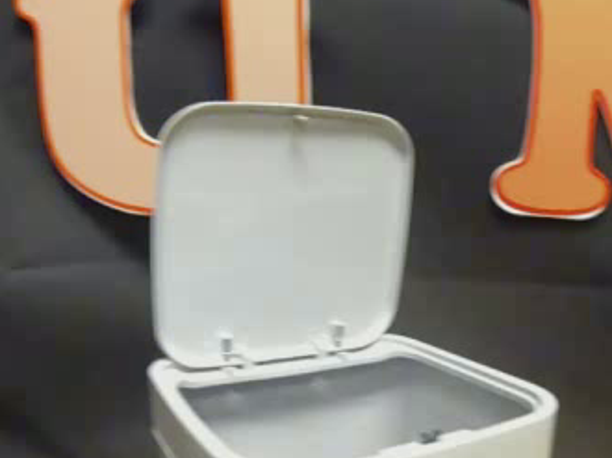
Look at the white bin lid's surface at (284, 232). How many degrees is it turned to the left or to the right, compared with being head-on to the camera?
25 degrees to the right
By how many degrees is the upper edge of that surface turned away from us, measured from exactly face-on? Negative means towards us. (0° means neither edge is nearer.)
-7
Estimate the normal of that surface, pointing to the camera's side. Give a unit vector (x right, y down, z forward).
x=0.46, y=0.11, z=-0.88
